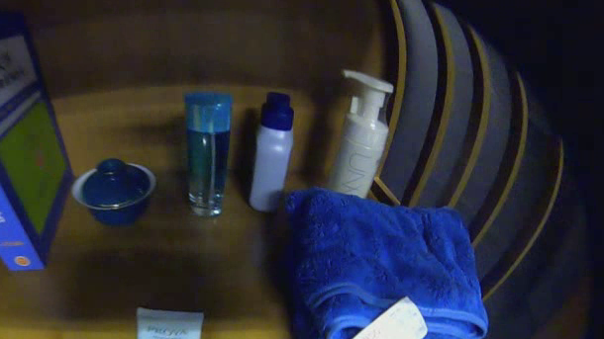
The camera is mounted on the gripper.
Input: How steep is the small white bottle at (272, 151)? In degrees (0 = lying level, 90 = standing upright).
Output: 79 deg
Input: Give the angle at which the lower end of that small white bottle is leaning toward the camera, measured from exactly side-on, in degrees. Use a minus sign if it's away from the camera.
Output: -17
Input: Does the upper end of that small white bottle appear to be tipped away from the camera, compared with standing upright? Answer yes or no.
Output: yes
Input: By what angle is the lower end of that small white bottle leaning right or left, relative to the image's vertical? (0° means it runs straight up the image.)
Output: left by 7 deg
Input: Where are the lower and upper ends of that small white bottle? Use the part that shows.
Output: (263, 211) and (277, 92)
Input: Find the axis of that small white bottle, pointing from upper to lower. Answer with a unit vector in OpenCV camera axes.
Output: (-0.20, 0.93, 0.31)
